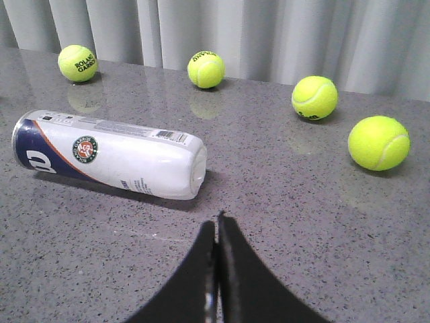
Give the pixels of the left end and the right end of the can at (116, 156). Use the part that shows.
(12, 135) and (205, 174)

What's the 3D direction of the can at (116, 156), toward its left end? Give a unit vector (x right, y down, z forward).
(-0.96, -0.19, 0.22)

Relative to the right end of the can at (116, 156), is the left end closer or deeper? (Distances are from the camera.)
deeper

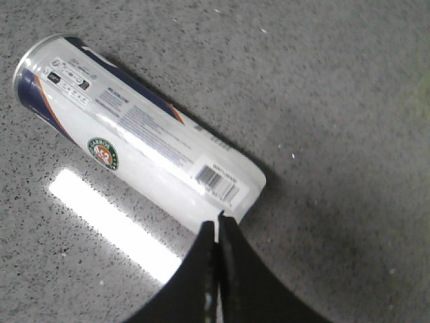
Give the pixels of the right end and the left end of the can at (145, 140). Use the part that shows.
(246, 214) and (26, 52)

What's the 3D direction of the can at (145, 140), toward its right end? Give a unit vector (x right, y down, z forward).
(0.81, 0.58, -0.07)

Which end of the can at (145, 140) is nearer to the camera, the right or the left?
the right end

